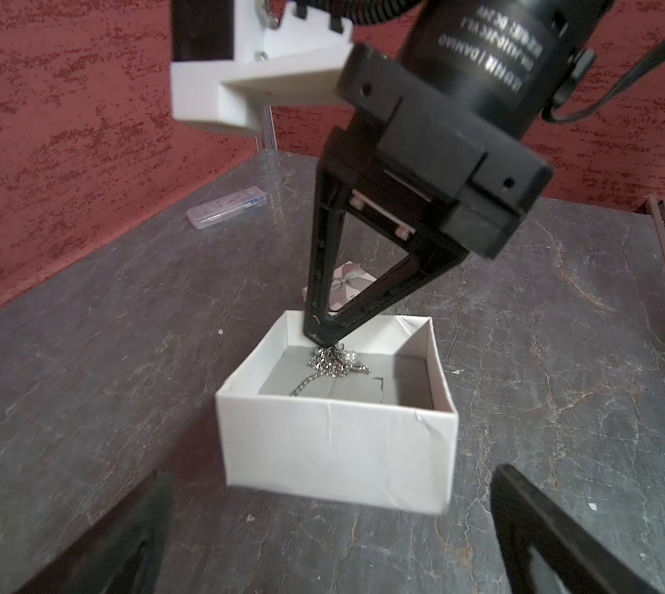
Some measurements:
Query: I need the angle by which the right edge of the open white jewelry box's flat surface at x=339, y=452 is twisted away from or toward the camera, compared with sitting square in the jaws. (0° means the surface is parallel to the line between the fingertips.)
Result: toward by 8°
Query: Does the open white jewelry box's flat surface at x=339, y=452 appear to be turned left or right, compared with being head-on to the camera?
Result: left
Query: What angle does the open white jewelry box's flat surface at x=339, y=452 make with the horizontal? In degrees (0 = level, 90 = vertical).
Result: 58°
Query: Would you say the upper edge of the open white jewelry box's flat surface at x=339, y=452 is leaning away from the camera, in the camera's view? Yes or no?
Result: no
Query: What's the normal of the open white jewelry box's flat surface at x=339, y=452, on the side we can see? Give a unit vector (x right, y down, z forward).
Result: (-0.14, 0.17, -0.98)
